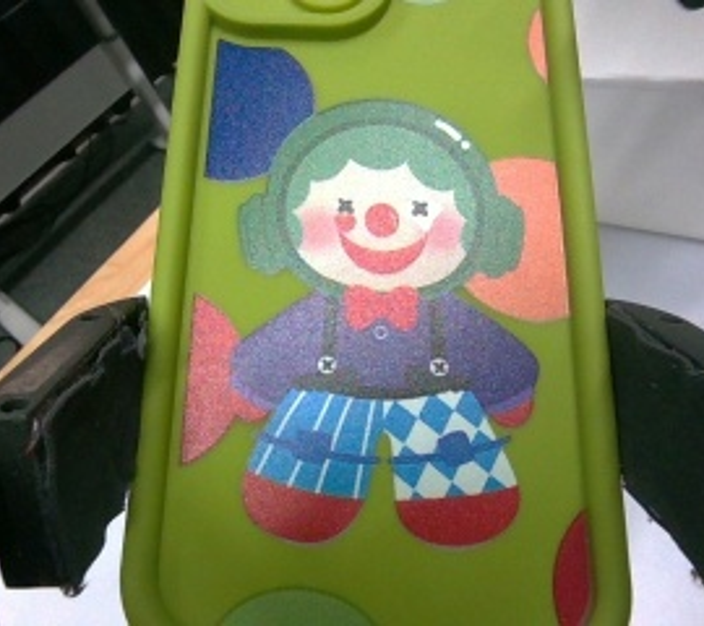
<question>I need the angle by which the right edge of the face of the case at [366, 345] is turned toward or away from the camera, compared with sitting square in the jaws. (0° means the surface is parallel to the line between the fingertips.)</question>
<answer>Toward by 1°.</answer>
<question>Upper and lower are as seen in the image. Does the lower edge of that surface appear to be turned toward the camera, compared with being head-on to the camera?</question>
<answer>Yes.</answer>
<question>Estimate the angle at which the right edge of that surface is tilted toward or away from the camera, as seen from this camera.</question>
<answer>Away by 4°.</answer>
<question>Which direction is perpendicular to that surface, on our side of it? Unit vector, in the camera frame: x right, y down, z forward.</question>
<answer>(0.05, -0.25, -0.97)</answer>
